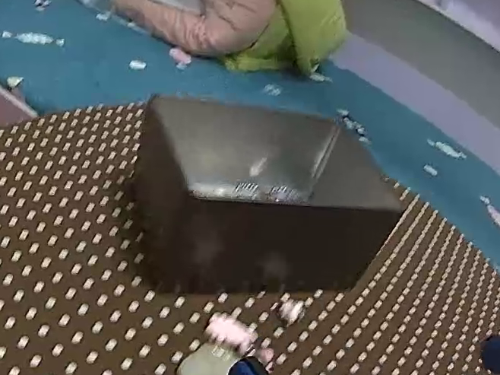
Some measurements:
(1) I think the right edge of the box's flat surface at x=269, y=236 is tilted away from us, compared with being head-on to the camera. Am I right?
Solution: yes
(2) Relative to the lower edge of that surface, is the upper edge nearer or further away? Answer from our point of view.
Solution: nearer
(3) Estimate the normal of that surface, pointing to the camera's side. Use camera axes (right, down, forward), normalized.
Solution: [0.34, 0.63, -0.70]
